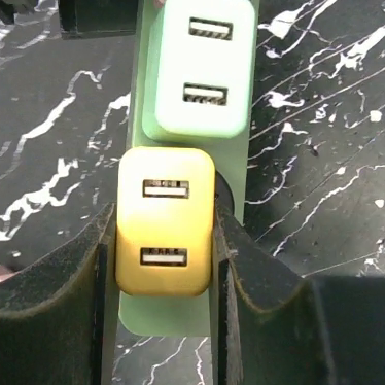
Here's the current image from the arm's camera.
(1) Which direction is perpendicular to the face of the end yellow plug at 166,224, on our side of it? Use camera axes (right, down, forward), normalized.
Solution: [0.10, 0.04, -0.99]
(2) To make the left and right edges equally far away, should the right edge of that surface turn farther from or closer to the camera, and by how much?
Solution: Turn it 3 degrees closer to the camera
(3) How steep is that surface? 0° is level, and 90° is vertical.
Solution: 26 degrees
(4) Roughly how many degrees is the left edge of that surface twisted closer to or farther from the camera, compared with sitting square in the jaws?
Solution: 5 degrees closer to the camera
